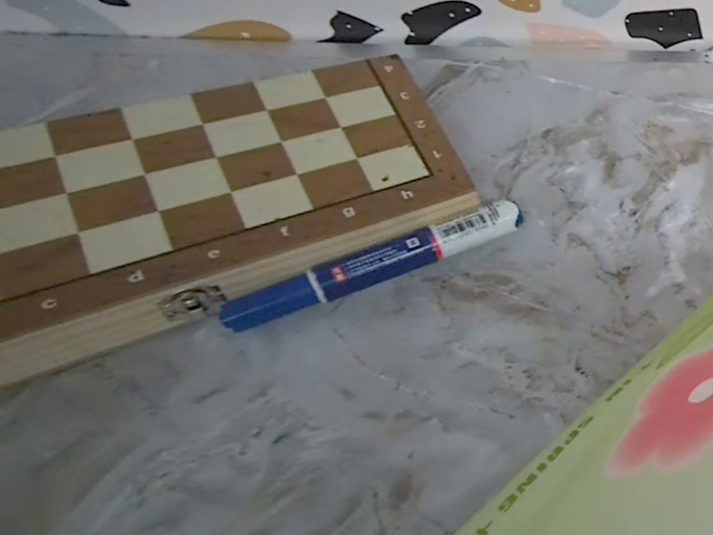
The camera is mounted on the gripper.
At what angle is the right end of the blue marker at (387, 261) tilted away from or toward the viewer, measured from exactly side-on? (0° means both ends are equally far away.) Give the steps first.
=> Ends: right (520, 212); left (221, 322)
Axis, left to right (right, down, forward): (0.93, -0.37, -0.03)
Result: 0 deg
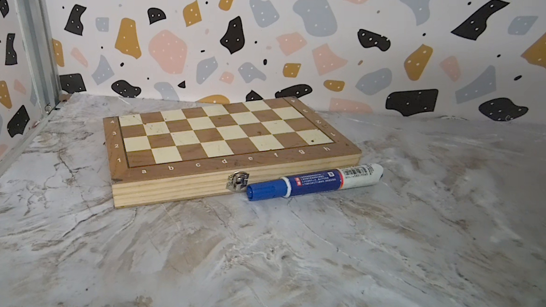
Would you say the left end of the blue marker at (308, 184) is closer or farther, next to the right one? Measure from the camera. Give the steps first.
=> Ends: left (246, 193); right (383, 172)
Axis, right to left (right, down, forward): (-0.88, 0.12, -0.46)
Result: closer
